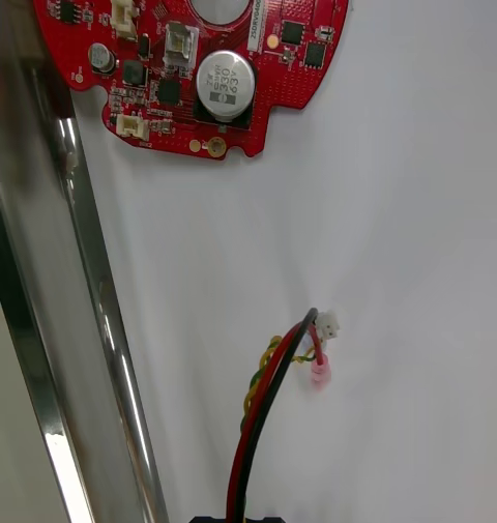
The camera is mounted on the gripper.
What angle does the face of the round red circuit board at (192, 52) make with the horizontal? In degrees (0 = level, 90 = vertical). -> 10°.
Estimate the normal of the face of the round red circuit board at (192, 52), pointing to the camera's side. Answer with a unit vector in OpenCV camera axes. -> x=0.03, y=0.18, z=-0.98
